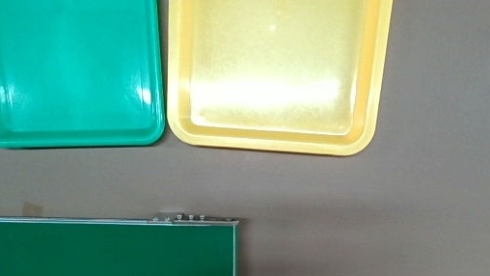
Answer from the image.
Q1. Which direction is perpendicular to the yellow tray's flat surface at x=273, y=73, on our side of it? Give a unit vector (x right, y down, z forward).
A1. (-0.06, -0.01, -1.00)

